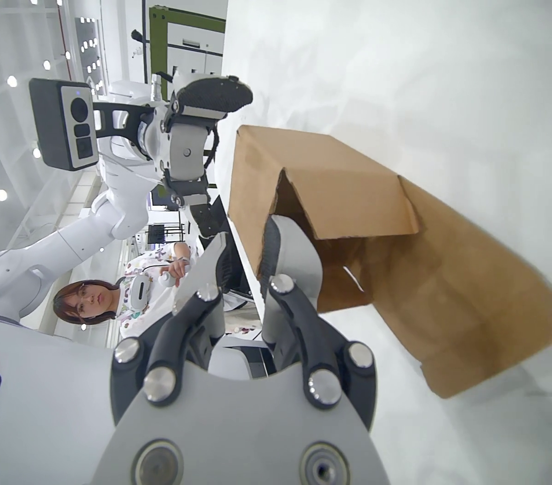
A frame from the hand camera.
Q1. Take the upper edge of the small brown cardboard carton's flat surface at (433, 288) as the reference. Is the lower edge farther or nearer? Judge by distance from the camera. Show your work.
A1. Normal (right, down, forward): x=-0.91, y=0.08, z=-0.42
Result: farther

